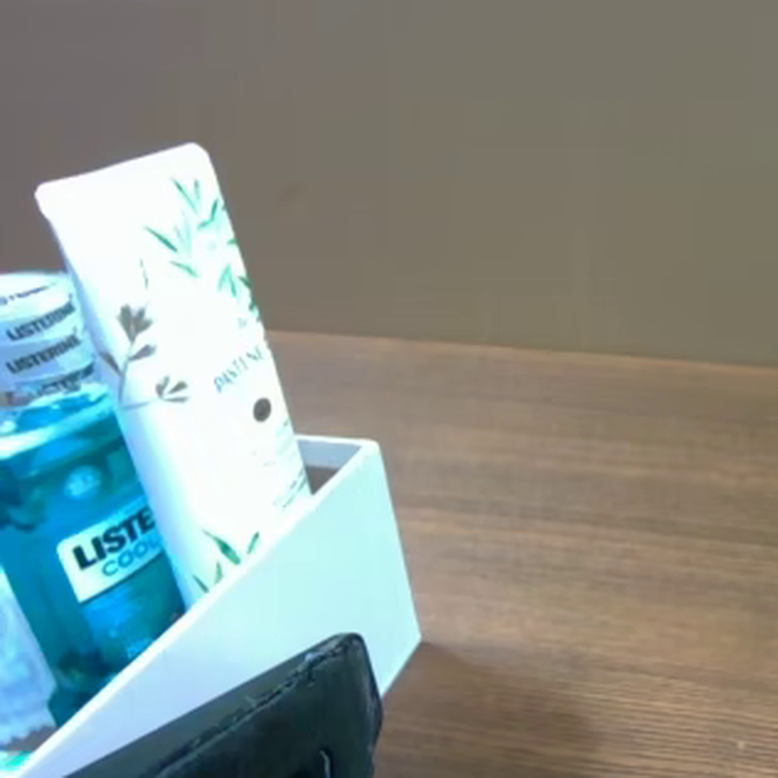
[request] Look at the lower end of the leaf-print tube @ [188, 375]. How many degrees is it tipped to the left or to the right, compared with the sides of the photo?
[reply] 19° to the right
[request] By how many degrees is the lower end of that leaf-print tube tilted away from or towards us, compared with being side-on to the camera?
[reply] 16° away from us
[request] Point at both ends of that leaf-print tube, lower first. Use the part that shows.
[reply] [257, 581] and [111, 150]
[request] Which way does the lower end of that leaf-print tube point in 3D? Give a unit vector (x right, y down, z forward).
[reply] (0.20, 0.93, 0.32)
